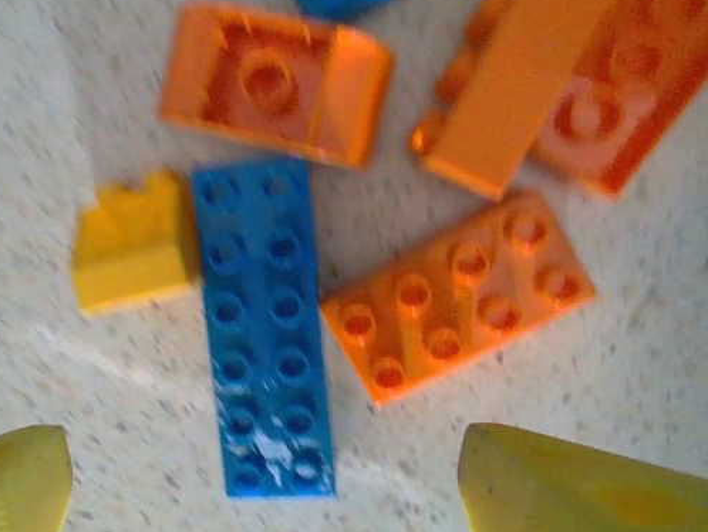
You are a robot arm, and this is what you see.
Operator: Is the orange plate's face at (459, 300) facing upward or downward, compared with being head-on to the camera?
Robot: downward
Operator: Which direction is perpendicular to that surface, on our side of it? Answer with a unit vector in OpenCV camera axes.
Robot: (-0.02, 0.11, -0.99)
